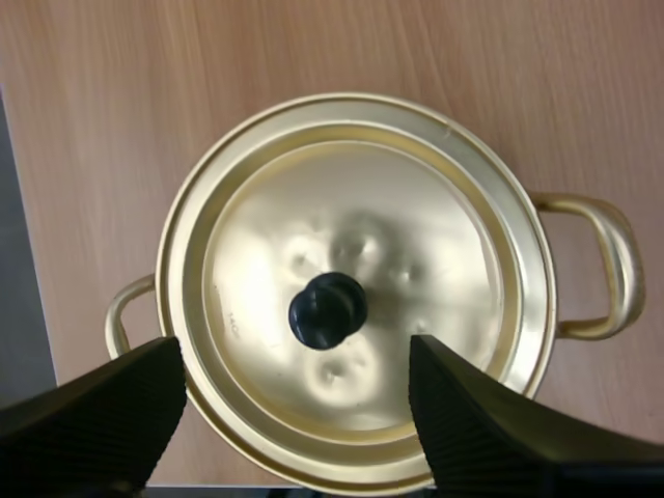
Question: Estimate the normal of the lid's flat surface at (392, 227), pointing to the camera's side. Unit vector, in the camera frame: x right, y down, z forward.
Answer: x=-0.27, y=0.04, z=-0.96

